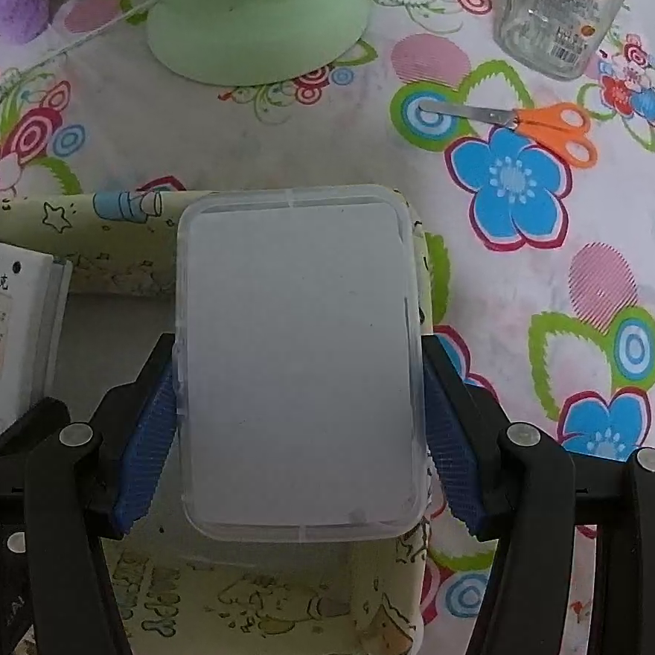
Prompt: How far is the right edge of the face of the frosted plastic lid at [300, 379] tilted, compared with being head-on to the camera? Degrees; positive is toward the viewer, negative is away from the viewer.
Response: 5

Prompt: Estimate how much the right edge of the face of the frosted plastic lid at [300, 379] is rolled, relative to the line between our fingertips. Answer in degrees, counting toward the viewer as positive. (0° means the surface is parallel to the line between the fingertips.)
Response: 5

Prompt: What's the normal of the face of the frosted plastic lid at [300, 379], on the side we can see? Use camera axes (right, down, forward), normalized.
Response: x=-0.03, y=-0.04, z=-1.00

